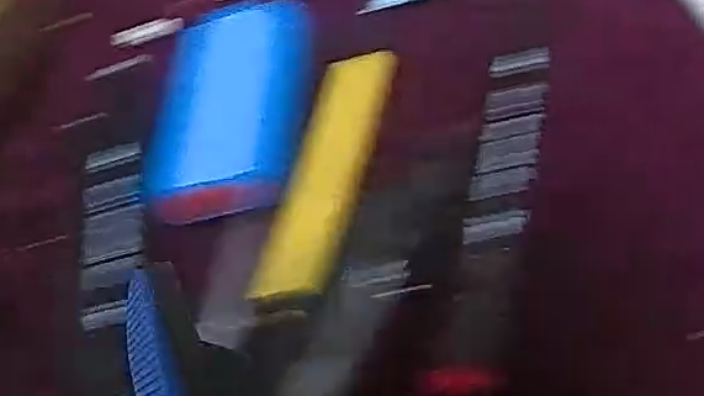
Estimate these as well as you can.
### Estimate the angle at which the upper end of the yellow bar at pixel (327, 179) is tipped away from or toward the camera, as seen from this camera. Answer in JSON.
{"direction": "away", "degrees": 32}

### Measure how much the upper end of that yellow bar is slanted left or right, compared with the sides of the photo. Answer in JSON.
{"direction": "right", "degrees": 19}

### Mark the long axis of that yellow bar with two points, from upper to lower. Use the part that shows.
(369, 43) and (277, 313)

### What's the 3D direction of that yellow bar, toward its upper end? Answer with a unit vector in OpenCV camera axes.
x=0.27, y=-0.82, z=0.50

